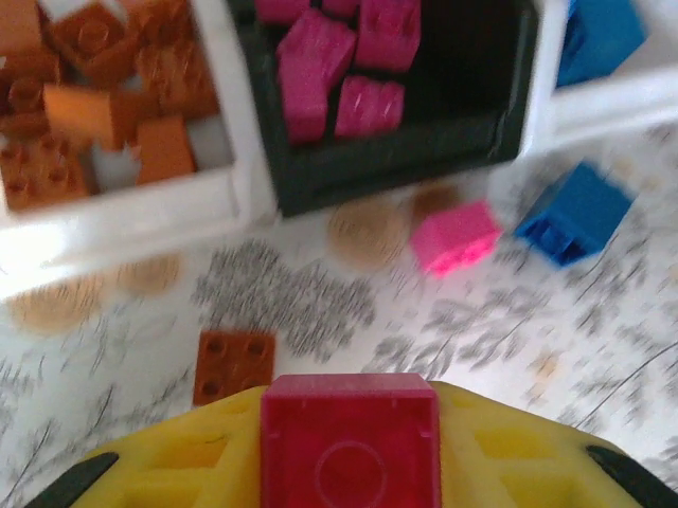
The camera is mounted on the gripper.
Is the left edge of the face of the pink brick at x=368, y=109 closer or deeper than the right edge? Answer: Closer.
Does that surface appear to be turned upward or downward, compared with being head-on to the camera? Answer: Up.
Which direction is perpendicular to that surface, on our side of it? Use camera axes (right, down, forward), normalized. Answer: x=0.17, y=-0.22, z=-0.96
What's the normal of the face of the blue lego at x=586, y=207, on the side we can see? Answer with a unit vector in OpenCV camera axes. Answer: x=0.10, y=-0.28, z=-0.96
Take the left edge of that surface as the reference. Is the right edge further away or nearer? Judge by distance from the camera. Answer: Further away.
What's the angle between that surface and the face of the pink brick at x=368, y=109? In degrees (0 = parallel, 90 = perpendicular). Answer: 5°.
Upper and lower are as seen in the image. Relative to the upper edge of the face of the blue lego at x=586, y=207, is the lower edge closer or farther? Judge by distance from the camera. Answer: Closer.
